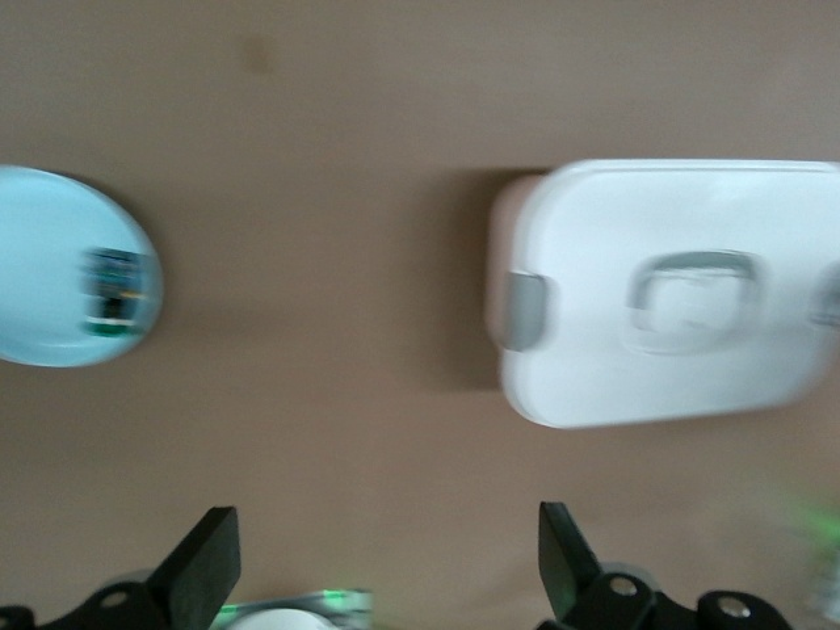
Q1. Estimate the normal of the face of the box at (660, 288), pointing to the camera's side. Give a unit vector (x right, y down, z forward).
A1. [0.19, 0.32, -0.93]

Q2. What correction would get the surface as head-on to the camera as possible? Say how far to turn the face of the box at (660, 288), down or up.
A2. turn it 20 degrees up

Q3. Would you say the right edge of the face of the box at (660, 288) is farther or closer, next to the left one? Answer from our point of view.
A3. farther

